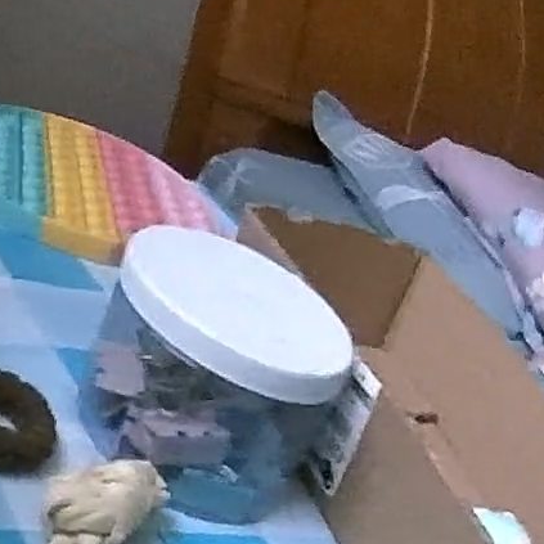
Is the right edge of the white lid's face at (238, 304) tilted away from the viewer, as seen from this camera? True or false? true
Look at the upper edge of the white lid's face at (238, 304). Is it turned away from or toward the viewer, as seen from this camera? away
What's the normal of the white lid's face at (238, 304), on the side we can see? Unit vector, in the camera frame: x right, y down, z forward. (0.41, -0.84, -0.36)
